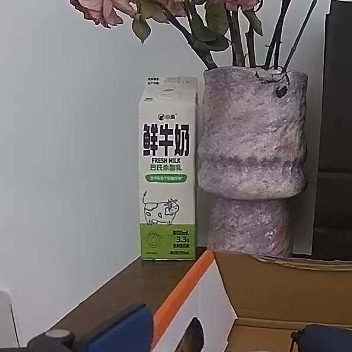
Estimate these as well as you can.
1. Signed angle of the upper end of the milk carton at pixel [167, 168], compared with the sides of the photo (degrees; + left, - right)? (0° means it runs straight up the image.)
-1
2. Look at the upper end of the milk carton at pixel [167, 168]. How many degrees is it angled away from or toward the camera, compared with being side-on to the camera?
Toward by 7 degrees
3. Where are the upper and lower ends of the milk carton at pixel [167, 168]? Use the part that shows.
[171, 77] and [167, 259]
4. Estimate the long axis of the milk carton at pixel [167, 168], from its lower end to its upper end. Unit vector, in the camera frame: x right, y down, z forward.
(0.02, -0.99, -0.13)
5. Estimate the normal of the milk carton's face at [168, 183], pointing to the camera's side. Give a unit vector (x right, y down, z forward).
(-0.11, 0.14, -0.98)
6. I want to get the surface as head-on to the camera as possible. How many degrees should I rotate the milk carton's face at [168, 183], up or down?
Turn it up by 9 degrees
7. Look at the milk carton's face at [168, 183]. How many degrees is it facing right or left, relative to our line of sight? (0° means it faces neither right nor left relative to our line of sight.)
Left by 8 degrees
